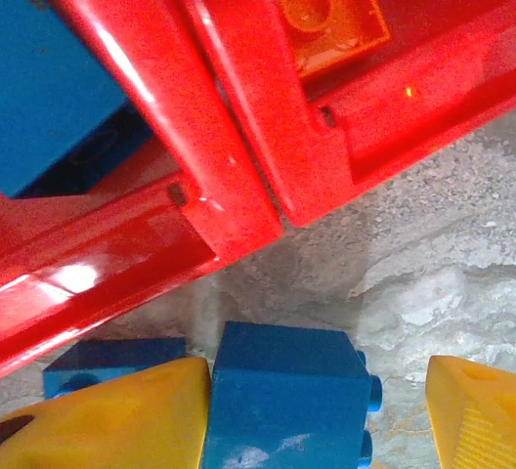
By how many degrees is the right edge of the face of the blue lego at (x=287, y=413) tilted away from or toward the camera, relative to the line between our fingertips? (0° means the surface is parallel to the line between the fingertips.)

9° away

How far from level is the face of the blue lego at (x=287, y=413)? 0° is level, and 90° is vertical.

3°

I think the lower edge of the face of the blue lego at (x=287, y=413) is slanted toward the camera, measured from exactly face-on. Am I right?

no

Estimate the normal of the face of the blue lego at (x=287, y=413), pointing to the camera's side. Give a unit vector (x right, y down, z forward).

x=0.00, y=0.08, z=-1.00

